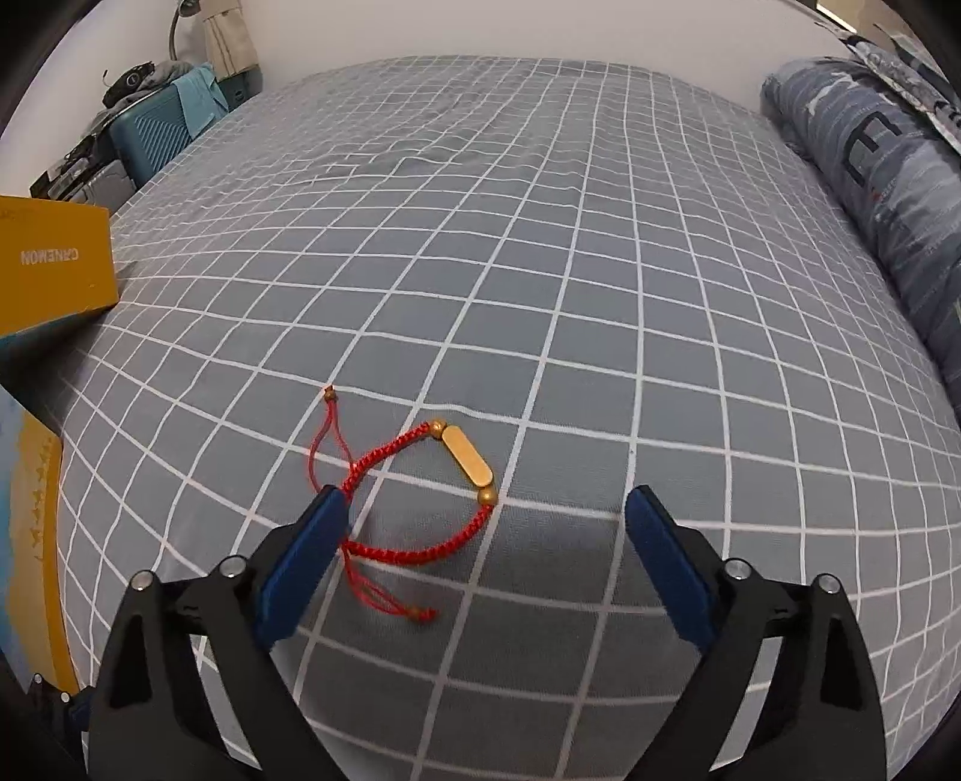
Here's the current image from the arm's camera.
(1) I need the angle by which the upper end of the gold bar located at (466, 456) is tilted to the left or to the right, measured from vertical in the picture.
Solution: 36 degrees to the left.
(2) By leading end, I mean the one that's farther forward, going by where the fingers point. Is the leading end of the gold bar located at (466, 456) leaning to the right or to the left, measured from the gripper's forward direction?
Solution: To the left.
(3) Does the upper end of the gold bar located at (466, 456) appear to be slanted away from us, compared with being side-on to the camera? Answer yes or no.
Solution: Yes.
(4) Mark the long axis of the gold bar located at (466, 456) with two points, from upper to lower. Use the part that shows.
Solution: (445, 427) and (488, 486)
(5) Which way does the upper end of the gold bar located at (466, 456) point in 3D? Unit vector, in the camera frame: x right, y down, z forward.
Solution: x=-0.56, y=-0.69, z=0.46
